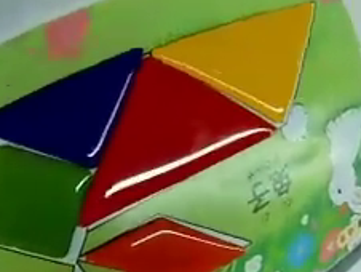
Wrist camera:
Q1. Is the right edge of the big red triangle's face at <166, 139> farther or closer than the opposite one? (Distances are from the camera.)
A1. Farther.

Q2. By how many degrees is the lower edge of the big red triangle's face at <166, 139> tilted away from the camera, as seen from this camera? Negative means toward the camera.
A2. 4

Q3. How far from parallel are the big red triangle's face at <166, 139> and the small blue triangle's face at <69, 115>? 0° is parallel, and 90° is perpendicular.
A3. 0 deg.

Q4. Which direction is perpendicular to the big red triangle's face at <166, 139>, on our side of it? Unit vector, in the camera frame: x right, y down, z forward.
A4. x=0.41, y=0.06, z=-0.91

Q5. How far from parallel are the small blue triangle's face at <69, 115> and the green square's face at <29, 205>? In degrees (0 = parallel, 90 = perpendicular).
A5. 1 deg.

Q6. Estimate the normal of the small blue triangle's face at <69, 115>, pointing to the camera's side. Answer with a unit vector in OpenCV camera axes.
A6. x=0.41, y=0.05, z=-0.91

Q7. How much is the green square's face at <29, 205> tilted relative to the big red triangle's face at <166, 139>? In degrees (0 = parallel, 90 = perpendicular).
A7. 1 deg.

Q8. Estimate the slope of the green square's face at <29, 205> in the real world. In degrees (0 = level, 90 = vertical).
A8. 1 deg.

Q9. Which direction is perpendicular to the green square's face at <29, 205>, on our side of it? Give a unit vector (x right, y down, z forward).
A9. x=0.40, y=0.06, z=-0.91

